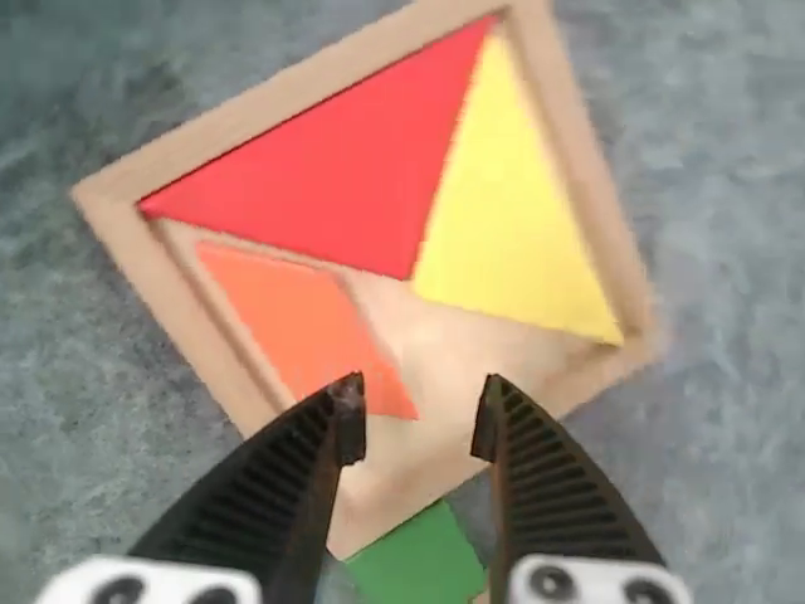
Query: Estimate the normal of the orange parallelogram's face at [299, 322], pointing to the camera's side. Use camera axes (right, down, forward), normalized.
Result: x=0.24, y=0.22, z=-0.95
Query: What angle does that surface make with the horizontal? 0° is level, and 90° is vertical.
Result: 1°.
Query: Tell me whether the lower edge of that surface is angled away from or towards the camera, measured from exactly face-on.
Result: Away.
